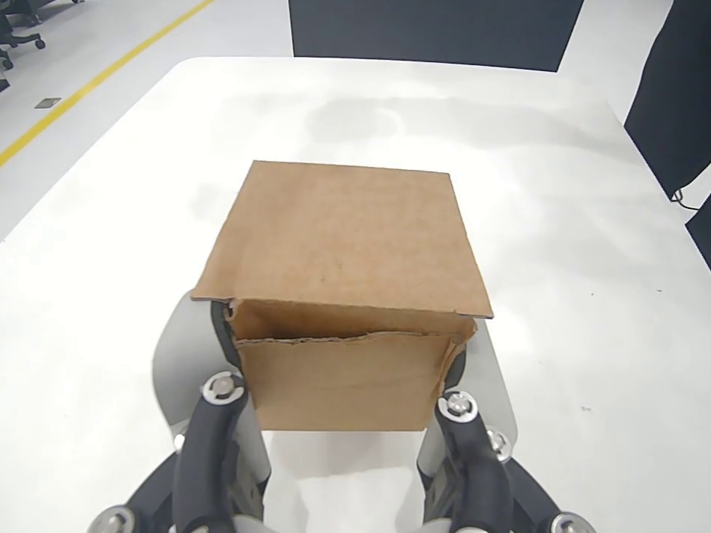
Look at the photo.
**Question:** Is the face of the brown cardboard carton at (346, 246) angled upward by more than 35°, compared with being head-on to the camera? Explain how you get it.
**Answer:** Normal (right, down, forward): x=0.05, y=-0.76, z=-0.65
Result: yes

